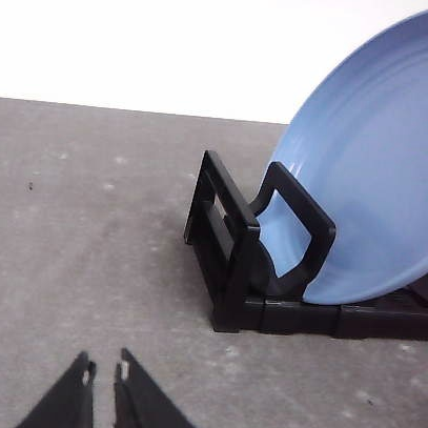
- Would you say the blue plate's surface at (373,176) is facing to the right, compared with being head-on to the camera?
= No
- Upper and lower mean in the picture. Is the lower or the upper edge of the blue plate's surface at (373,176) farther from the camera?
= Upper
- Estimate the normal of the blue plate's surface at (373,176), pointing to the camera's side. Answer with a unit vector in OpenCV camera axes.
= x=-0.81, y=-0.37, z=-0.44
